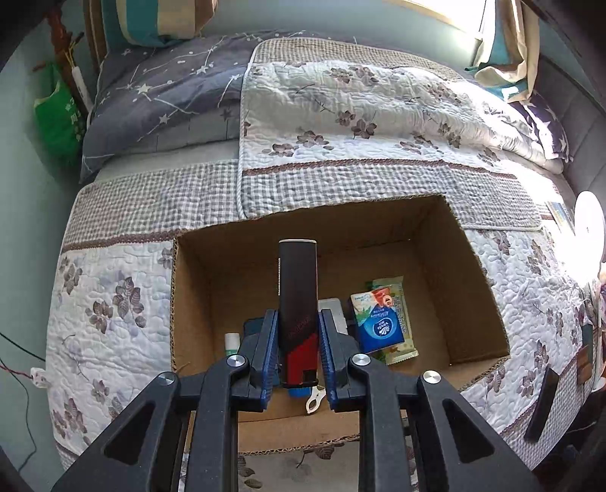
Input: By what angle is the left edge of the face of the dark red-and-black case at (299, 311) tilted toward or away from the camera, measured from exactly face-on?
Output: Toward the camera by 3°
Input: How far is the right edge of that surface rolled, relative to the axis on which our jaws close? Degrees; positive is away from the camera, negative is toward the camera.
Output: 2
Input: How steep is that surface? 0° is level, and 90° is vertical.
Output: 17°
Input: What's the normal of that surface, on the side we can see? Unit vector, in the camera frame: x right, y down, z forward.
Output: [0.07, -0.22, -0.97]
